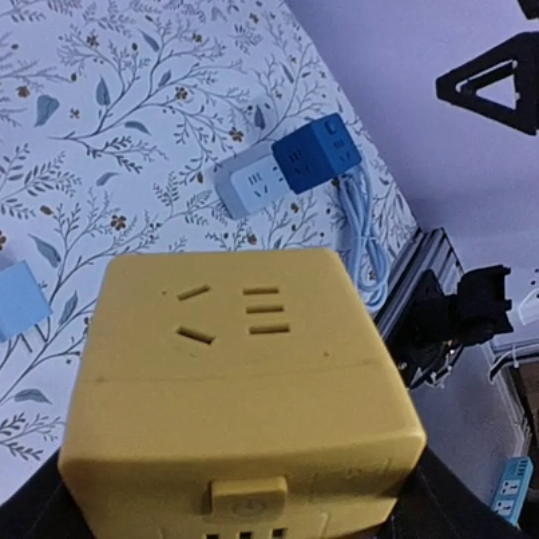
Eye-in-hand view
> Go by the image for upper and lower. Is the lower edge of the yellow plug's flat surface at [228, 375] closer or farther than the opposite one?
closer
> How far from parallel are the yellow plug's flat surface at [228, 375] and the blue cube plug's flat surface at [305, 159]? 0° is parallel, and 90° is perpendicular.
89 deg
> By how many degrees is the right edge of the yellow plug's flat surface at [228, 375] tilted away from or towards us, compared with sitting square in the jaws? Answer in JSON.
{"direction": "none", "degrees": 0}
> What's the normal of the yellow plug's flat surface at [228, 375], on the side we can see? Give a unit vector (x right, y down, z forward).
(0.03, -0.82, -0.57)
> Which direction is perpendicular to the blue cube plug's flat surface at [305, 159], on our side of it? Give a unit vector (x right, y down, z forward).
(-0.54, 0.49, -0.69)
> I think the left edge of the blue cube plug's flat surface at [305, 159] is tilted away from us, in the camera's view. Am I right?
yes
